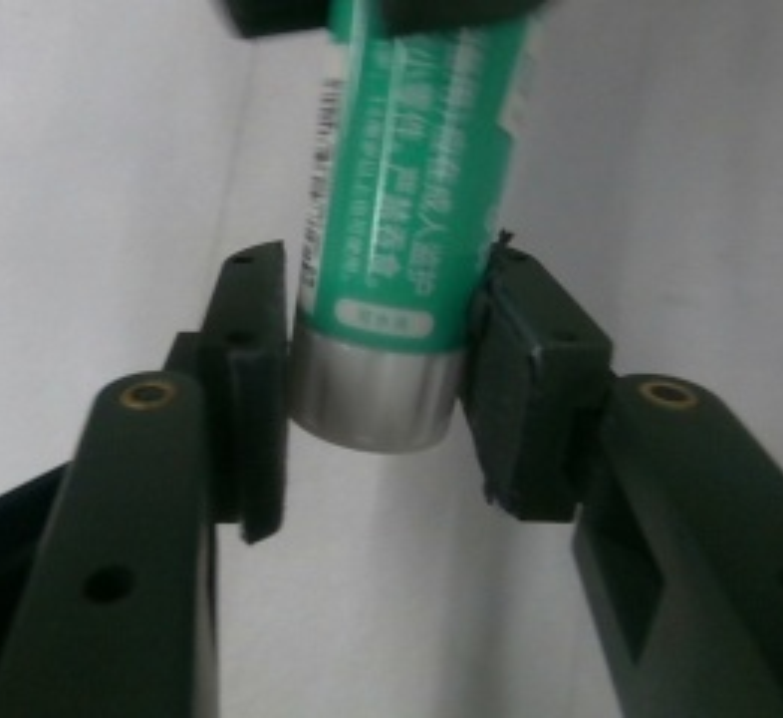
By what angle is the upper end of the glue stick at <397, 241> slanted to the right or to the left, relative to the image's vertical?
9 degrees right.
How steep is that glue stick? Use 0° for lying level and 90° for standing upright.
25 degrees.
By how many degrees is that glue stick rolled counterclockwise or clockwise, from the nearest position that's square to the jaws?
7 degrees CW.
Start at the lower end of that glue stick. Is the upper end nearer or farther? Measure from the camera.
Nearer.
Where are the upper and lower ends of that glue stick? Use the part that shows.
<434, 7> and <364, 449>
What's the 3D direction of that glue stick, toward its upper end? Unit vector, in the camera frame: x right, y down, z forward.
x=0.15, y=-0.94, z=-0.31
